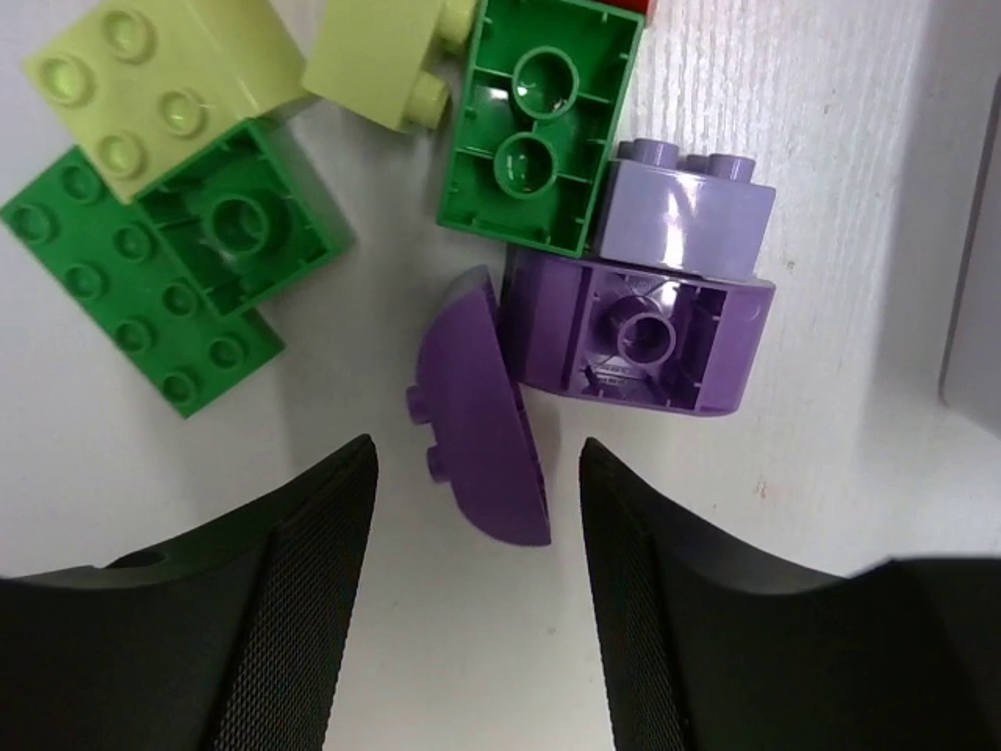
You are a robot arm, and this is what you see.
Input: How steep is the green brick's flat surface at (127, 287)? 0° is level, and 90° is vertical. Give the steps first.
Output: Normal (right, down, forward): [-0.01, 0.35, -0.94]
Up: [0.00, 0.33, -0.94]
Result: 1 degree.
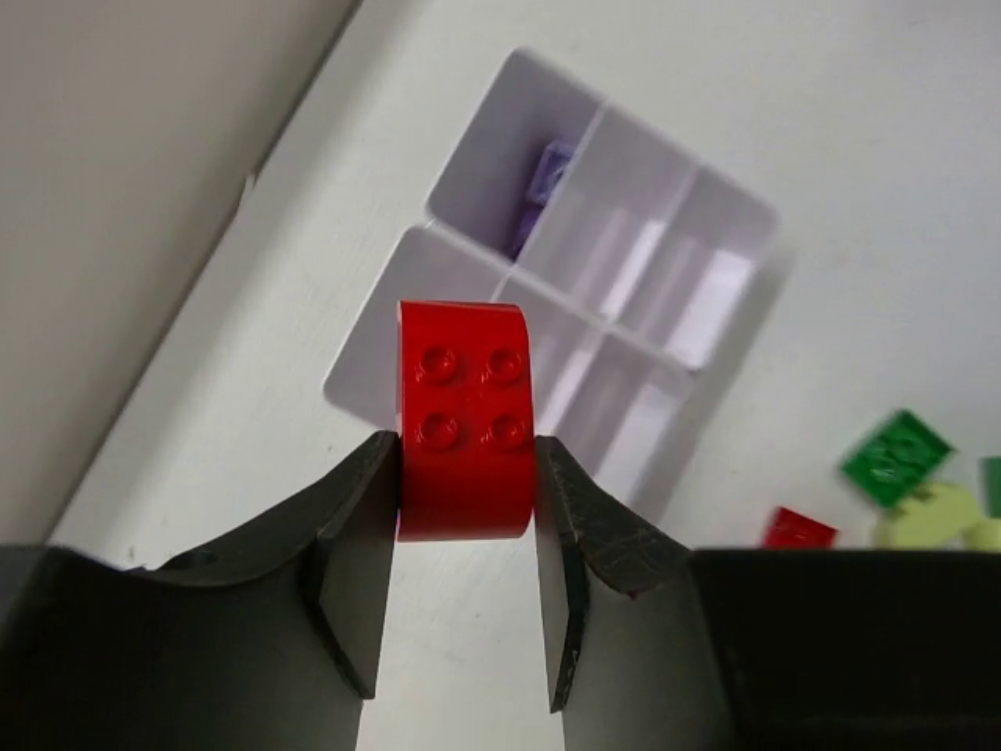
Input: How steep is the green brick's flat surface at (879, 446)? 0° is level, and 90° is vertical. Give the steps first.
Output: Normal (right, down, forward): [-0.26, -0.21, -0.94]
Up: [-0.22, -0.18, -0.96]
Result: 3 degrees.
